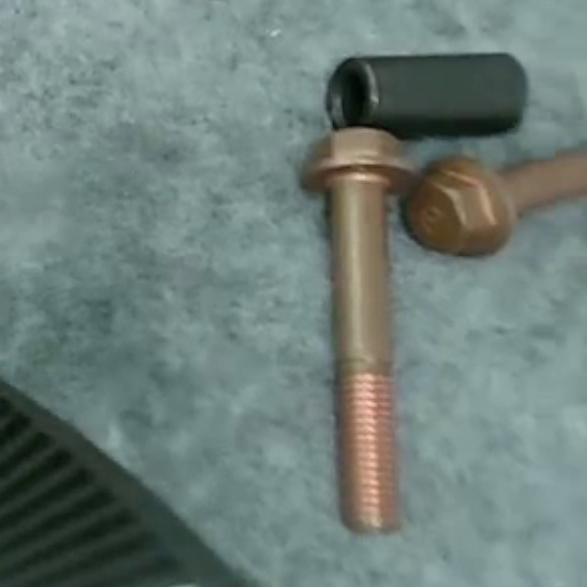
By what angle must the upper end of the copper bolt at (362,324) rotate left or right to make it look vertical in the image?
turn it 3 degrees right
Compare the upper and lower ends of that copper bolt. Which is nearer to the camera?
the lower end
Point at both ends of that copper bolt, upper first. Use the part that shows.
(352,128) and (372,533)
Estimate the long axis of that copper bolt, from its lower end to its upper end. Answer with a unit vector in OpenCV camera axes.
x=0.00, y=-0.97, z=0.26
